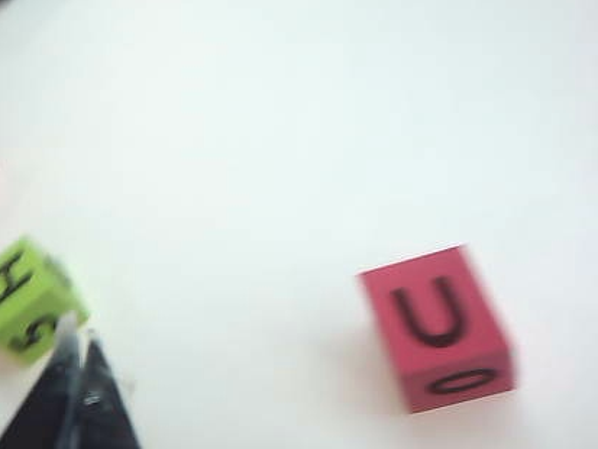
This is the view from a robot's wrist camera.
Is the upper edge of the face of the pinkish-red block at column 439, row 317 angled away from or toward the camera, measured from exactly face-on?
away
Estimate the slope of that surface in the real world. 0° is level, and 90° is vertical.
4 degrees
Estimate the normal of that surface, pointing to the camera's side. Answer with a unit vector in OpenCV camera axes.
(-0.20, -0.51, -0.83)
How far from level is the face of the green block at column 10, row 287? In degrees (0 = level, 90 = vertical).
0 degrees
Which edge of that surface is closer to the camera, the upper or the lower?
lower
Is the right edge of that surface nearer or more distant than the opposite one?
nearer
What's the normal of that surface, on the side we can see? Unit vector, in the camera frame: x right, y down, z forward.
(-0.26, -0.49, -0.83)
